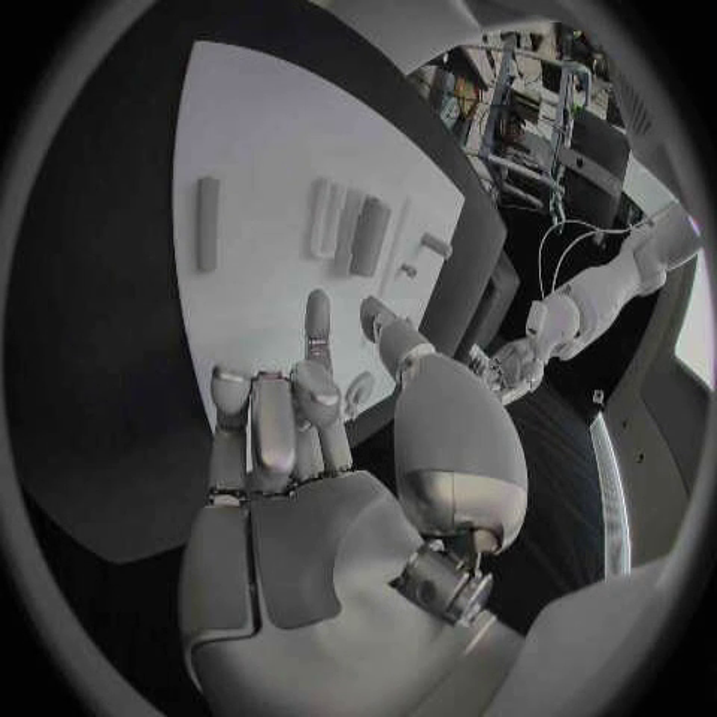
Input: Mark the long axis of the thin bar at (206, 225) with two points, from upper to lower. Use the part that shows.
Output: (209, 177) and (206, 272)
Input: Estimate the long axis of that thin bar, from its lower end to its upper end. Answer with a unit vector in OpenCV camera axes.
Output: (0.28, -0.79, -0.54)
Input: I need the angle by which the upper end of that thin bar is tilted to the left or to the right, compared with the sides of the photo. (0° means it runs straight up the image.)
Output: to the right by 2°
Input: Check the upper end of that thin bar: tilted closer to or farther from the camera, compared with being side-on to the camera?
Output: closer to the camera
